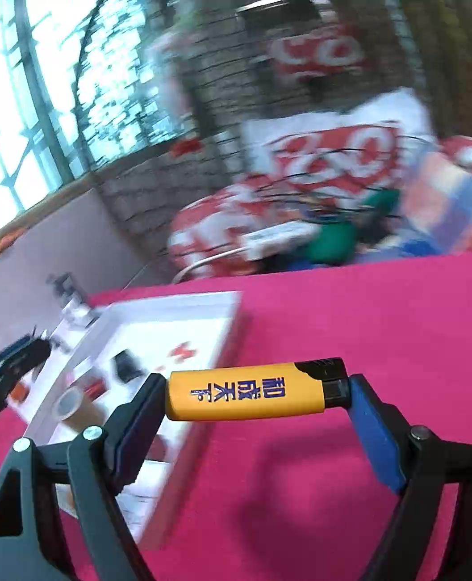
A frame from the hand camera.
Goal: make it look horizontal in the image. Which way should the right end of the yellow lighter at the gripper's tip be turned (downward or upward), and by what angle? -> Turn it down by 5°.
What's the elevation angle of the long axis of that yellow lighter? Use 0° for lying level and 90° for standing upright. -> 16°.
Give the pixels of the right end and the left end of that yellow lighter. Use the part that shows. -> <349, 382> and <165, 397>
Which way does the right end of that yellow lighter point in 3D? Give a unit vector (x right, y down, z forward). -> [1.00, -0.08, -0.03]
